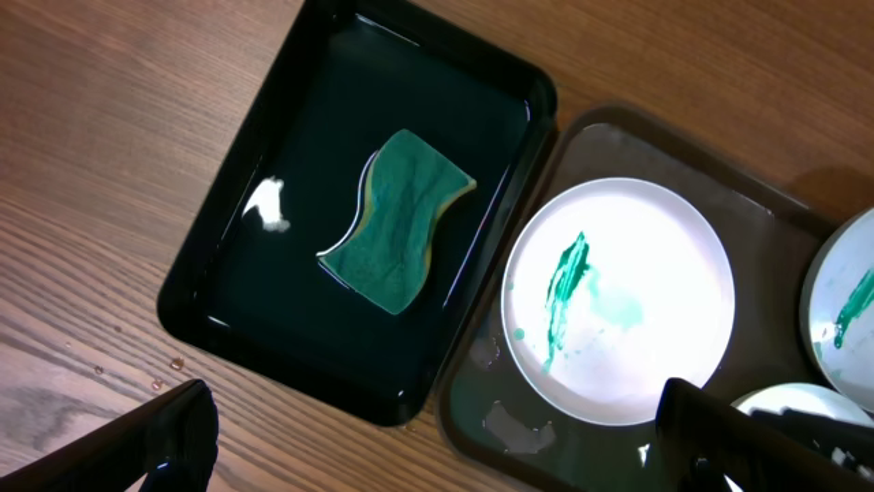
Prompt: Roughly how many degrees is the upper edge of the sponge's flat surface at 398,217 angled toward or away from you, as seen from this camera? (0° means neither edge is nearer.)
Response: Away from me by 5 degrees

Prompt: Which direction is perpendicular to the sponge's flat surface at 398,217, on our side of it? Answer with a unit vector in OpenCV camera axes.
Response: [0.10, -0.02, -1.00]

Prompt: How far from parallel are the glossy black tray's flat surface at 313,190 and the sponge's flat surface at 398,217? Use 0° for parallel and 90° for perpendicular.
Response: 1 degree

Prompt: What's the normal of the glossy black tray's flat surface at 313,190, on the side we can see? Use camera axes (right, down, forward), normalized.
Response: [0.10, -0.03, -0.99]

